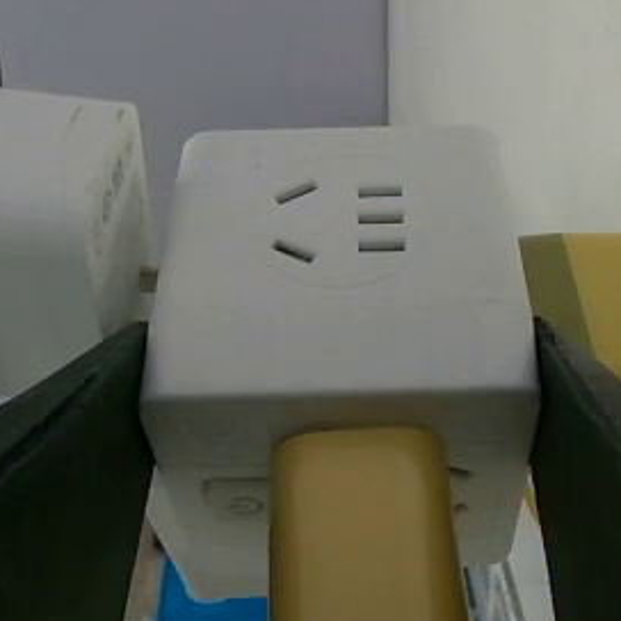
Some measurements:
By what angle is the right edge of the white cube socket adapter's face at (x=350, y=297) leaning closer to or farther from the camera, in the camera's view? Closer by 1°
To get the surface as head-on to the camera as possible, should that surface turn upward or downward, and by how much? Turn it down by 37°
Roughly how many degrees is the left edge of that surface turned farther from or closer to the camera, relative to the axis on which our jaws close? Closer by 1°
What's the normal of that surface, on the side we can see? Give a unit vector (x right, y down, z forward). [-0.05, -0.59, -0.81]
